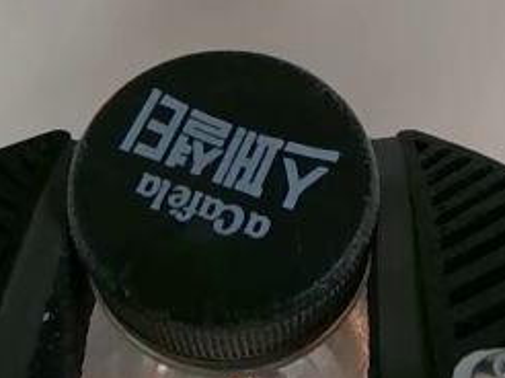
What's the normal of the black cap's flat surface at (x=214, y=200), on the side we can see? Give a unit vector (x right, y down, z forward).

[-0.03, -0.46, -0.89]

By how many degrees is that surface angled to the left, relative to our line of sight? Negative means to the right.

5

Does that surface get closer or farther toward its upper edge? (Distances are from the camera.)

Farther.

